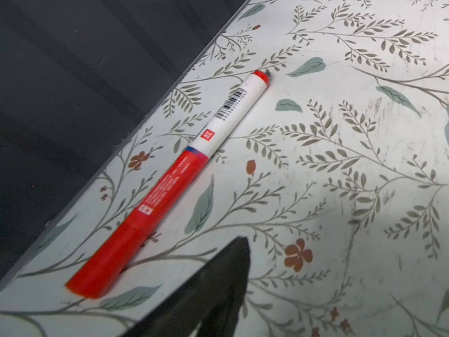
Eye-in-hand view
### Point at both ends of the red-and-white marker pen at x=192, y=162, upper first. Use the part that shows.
x=264, y=73 and x=83, y=296

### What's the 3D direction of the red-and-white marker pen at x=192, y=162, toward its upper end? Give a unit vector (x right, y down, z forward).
(0.55, -0.82, 0.14)

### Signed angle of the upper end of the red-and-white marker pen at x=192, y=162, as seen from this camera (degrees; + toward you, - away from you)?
-7

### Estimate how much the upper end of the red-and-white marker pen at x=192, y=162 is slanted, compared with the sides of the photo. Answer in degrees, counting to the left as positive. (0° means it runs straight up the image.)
-39

